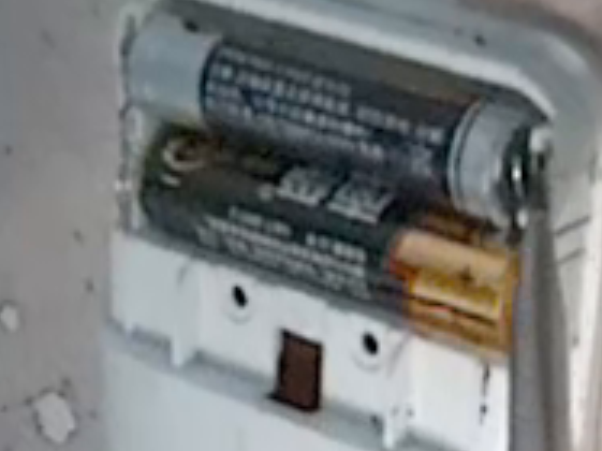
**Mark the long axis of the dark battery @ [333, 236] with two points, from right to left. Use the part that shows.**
[522, 299] and [141, 173]

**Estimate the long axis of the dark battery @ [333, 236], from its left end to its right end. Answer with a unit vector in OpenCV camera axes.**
x=0.80, y=0.24, z=-0.55

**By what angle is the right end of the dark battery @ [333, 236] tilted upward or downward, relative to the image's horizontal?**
downward by 18 degrees

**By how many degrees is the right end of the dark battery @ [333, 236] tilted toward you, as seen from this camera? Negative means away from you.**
33

